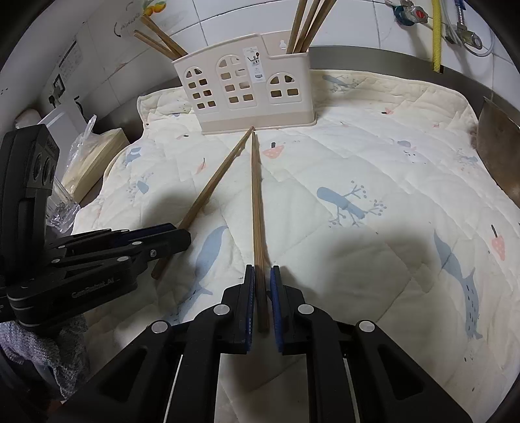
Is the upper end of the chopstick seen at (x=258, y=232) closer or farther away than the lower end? Farther away.
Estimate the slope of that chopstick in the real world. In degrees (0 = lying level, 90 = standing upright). 0 deg.
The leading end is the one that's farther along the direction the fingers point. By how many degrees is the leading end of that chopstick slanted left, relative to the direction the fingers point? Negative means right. 3
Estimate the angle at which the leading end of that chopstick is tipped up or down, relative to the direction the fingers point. Up by 34 deg.
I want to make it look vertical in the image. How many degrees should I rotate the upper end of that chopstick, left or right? Turn it right by 3 deg.
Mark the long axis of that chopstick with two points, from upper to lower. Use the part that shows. (x=254, y=131) and (x=263, y=332)
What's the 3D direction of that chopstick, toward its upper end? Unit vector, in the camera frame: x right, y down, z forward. [-0.04, -0.72, 0.69]
